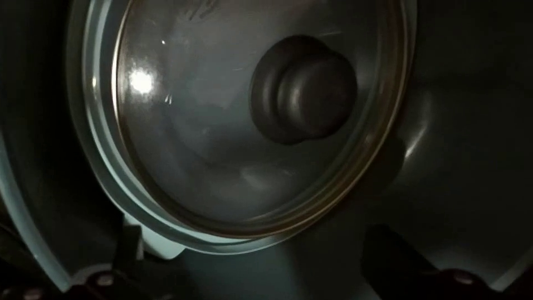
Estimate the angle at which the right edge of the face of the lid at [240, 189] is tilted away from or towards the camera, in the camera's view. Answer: away by 27 deg
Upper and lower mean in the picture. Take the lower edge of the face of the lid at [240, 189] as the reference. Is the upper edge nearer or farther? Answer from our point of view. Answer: nearer
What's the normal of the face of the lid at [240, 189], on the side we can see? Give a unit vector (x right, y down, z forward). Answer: [0.47, 0.33, -0.82]
